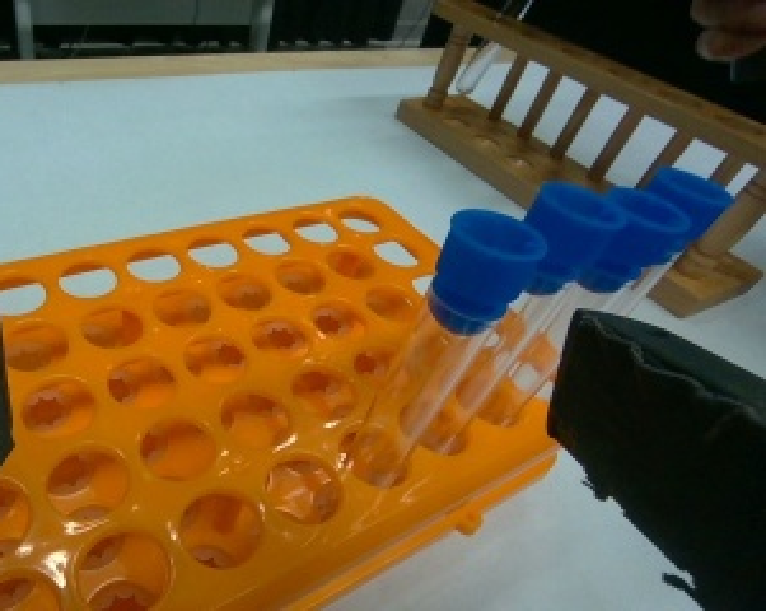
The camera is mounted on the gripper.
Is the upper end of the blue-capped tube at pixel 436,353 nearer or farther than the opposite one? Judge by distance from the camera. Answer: Nearer.
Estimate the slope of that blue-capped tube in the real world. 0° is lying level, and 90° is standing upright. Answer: 85 degrees.
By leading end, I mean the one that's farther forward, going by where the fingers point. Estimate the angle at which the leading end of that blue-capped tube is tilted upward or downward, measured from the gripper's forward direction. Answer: 61 degrees down.
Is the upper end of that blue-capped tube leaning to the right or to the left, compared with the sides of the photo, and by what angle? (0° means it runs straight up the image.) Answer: 29 degrees right.
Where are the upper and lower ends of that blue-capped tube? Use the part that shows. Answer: 511,219 and 364,480
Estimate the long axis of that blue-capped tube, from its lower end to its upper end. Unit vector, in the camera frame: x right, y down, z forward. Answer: x=0.27, y=-0.68, z=-0.68
